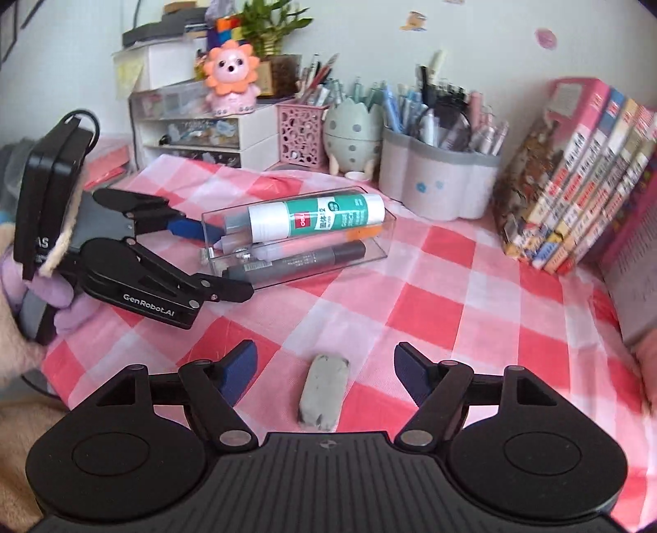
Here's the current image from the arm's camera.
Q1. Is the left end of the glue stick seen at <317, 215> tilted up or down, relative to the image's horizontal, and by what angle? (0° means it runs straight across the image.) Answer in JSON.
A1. {"direction": "down", "degrees": 8}

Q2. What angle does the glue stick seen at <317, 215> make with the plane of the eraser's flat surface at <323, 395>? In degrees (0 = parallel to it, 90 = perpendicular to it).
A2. 1 degree

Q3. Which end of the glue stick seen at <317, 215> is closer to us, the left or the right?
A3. the left end

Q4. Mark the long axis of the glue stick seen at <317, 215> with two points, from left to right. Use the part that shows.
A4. <250, 225> and <384, 207>

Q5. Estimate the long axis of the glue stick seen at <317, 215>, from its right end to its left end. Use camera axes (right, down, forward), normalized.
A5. (-0.95, 0.17, -0.26)

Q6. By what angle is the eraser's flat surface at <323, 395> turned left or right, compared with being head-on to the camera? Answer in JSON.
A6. {"direction": "right", "degrees": 1}

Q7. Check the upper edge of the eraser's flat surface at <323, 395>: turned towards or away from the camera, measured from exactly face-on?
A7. away

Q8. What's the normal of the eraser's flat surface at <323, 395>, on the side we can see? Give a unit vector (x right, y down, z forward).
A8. (0.03, -0.77, -0.64)

